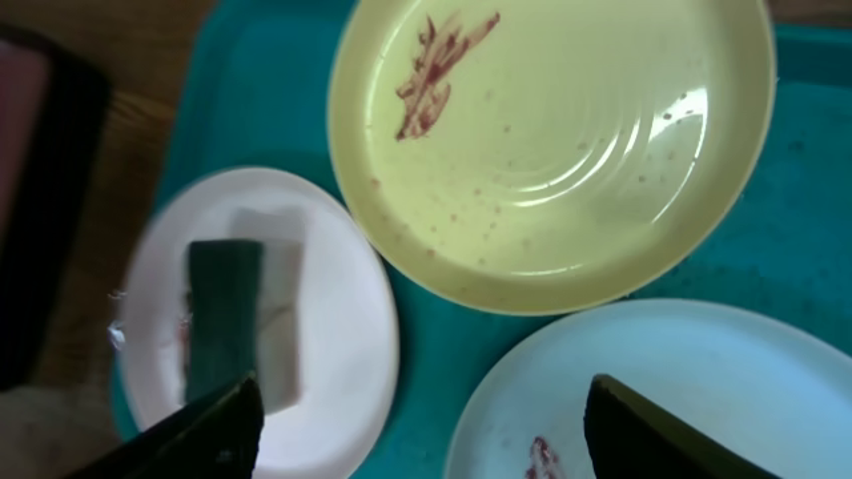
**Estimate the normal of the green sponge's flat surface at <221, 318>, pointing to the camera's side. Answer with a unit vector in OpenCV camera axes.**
[-0.29, -0.06, -0.96]

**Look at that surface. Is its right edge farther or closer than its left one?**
closer

